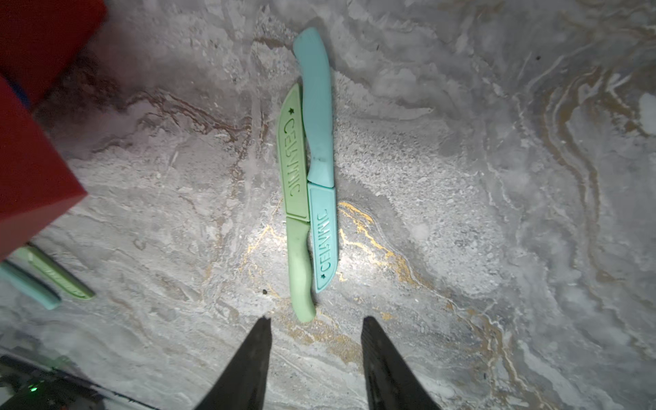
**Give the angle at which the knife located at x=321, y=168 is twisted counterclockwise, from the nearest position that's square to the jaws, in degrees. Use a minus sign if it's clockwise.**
4

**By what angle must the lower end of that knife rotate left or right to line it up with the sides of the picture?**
turn it left by 3 degrees

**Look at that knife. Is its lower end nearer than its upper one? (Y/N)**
N

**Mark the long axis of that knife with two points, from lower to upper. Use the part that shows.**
x=327, y=291 and x=313, y=27

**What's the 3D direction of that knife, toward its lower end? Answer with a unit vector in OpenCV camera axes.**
x=0.04, y=0.92, z=0.38

